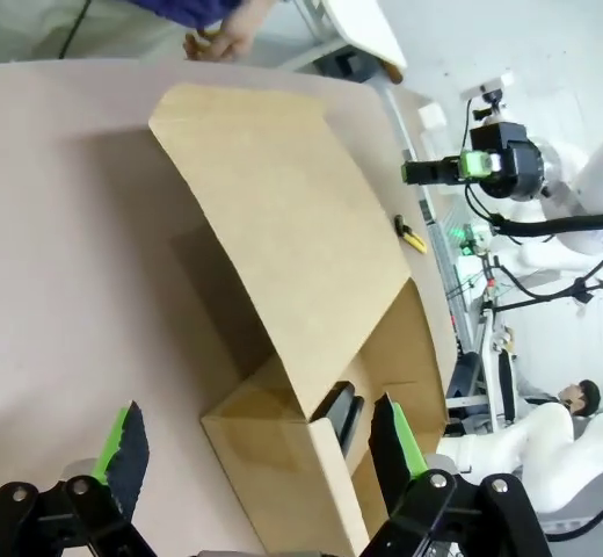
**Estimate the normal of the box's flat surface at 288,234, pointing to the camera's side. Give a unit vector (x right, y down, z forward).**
[0.79, -0.30, -0.53]

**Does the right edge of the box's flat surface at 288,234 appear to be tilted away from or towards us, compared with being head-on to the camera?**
Away from us.

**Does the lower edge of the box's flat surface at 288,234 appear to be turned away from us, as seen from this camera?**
No.

